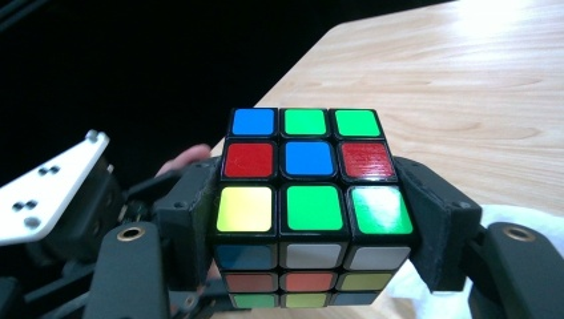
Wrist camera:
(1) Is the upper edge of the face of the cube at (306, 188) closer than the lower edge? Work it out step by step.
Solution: Normal (right, down, forward): x=0.02, y=-0.65, z=-0.76
Result: no
